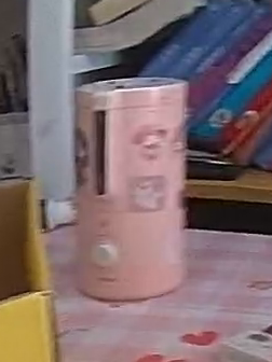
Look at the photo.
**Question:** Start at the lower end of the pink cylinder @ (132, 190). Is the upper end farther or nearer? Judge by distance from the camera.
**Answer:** Nearer

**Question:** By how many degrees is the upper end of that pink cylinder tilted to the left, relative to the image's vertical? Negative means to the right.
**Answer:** -2

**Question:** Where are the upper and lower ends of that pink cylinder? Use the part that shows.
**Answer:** (139, 79) and (130, 302)

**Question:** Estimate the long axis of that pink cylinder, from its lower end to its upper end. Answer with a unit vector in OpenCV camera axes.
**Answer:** [0.01, -0.98, -0.22]

